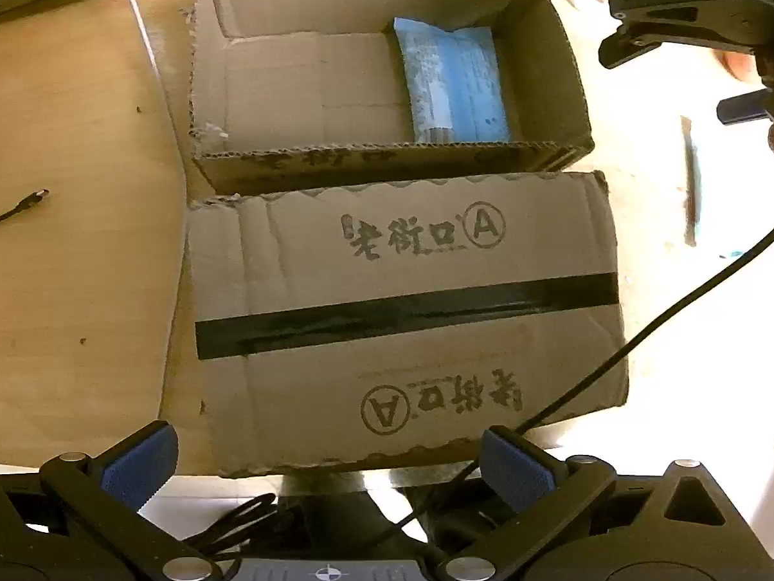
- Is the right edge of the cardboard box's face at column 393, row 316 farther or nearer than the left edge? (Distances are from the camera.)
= Farther
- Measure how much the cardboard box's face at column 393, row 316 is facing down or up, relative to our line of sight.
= Up by 2°
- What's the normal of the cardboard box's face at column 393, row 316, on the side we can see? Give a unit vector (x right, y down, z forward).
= (0.18, -0.09, -0.98)
